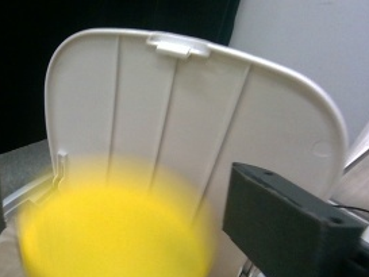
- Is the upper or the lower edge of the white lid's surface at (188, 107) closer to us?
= The upper edge.
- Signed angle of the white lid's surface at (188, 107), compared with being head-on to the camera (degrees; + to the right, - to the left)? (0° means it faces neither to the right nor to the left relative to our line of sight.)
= -19
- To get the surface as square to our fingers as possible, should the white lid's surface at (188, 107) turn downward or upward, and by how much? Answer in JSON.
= {"turn": "up", "degrees": 18}
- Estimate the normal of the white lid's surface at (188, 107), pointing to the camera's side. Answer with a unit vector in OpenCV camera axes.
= (-0.32, 0.42, -0.85)
